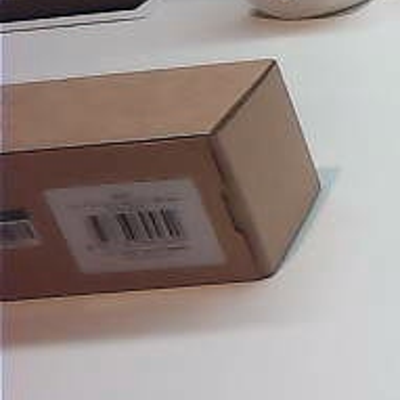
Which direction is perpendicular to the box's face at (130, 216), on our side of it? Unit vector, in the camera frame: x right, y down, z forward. [-0.41, 0.53, -0.75]
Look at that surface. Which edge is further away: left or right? The left edge
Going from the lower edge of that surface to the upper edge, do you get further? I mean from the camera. No
